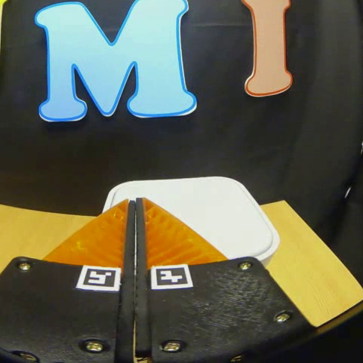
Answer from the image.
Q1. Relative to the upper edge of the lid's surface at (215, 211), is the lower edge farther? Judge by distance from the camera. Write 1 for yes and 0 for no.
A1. 0

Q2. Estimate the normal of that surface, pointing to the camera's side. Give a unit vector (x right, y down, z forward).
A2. (0.02, -0.82, -0.57)

